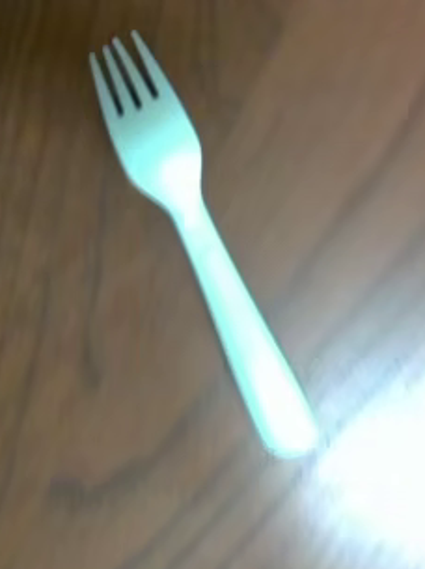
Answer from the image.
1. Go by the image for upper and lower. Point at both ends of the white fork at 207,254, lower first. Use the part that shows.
299,455 and 108,42
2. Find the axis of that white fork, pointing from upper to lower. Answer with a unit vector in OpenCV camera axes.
x=0.40, y=0.86, z=0.32
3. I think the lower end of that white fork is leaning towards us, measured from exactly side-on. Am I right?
No.
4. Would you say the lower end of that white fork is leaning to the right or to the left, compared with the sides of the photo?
To the right.
